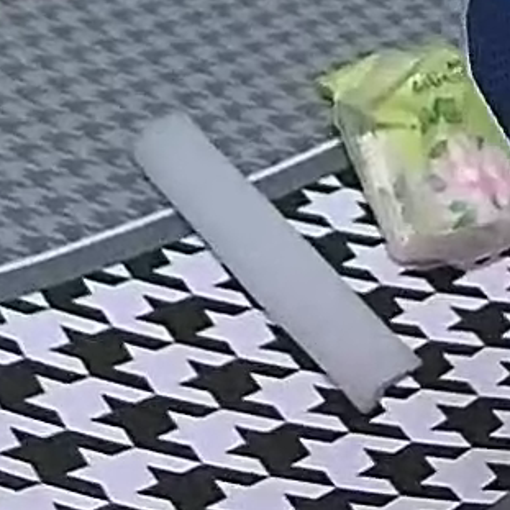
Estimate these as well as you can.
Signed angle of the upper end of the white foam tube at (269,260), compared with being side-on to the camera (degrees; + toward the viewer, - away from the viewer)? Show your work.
Ends: upper (149,125); lower (392,390)
Axis, lower to upper (right, down, forward): [-0.62, -0.73, 0.28]
Result: -16
